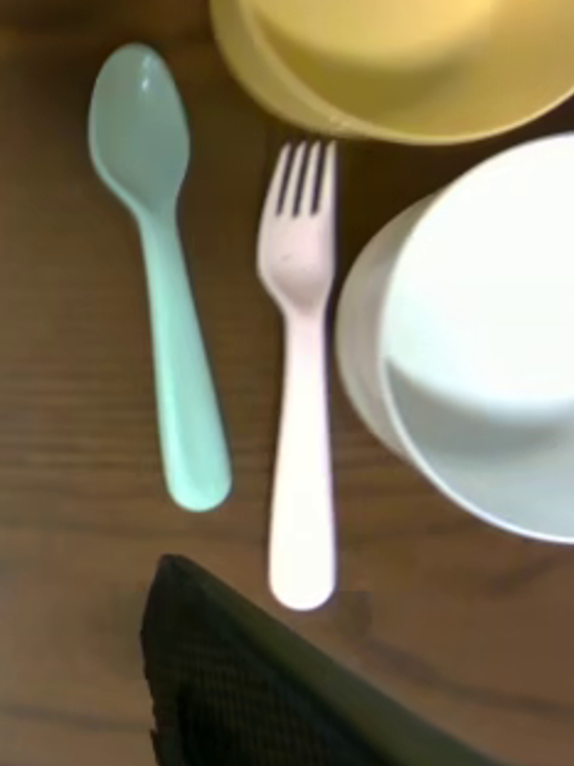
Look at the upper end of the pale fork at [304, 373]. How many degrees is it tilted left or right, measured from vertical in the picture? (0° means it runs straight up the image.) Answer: 0 deg
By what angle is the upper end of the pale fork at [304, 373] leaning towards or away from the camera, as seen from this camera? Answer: 6 deg towards
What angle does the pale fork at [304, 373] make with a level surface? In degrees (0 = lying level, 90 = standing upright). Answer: 0 deg
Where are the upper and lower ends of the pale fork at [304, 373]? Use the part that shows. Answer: [304, 142] and [302, 610]
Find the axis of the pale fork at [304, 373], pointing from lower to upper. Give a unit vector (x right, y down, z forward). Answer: [0.02, -0.99, -0.11]
